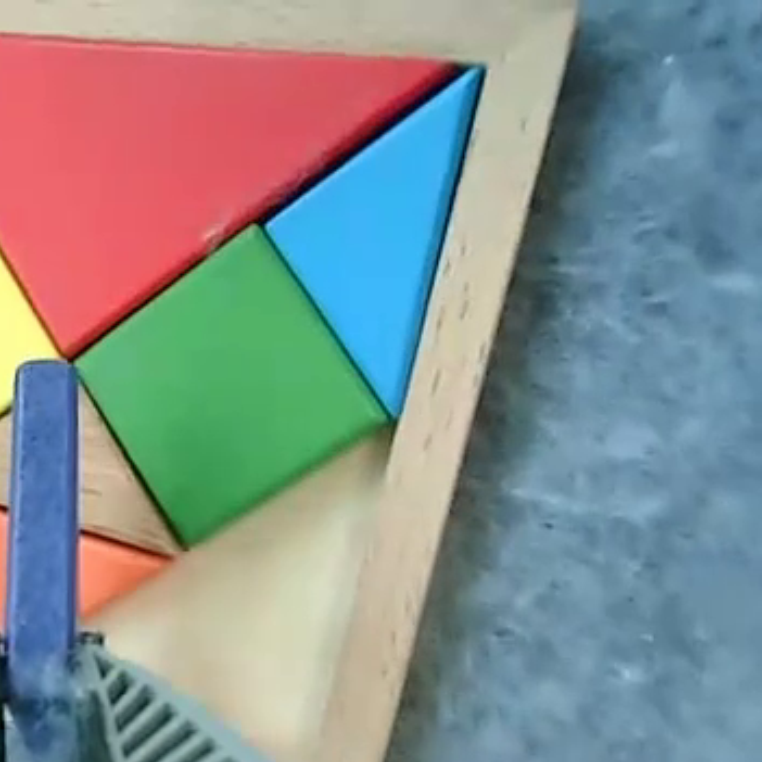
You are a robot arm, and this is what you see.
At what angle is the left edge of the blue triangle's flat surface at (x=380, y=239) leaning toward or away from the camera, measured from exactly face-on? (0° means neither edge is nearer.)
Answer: away by 6 degrees
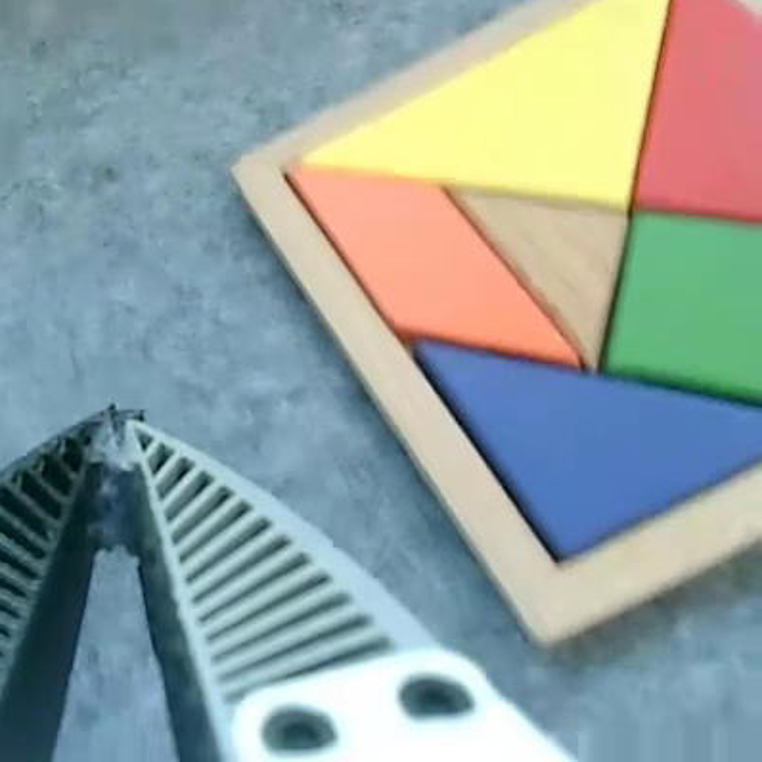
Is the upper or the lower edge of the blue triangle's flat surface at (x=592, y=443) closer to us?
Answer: lower
